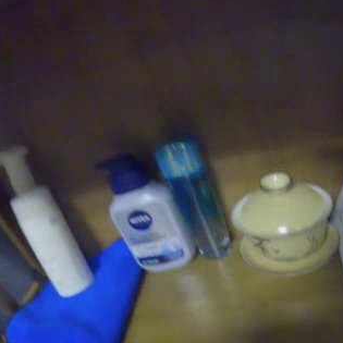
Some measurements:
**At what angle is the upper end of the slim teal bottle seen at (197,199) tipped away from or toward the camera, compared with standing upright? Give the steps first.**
Ends: upper (173,141); lower (221,257)
Axis, lower to upper (right, down, forward): (-0.34, -0.86, -0.39)
Up: (-0.35, -0.88, -0.33)
Result: toward the camera by 3°

